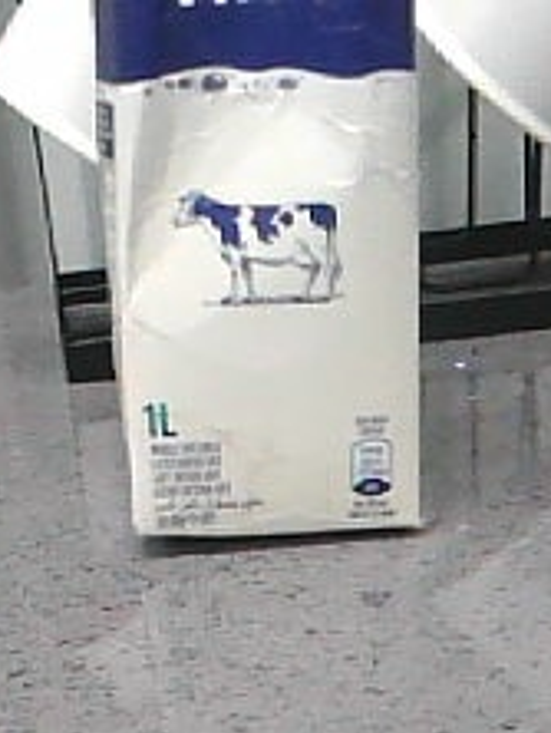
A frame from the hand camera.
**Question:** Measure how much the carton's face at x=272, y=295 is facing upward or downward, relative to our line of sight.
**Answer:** down by 12°

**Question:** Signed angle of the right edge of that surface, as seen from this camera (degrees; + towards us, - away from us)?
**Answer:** 0

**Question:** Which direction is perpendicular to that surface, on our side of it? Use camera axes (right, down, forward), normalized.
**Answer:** (0.01, 0.25, -0.97)

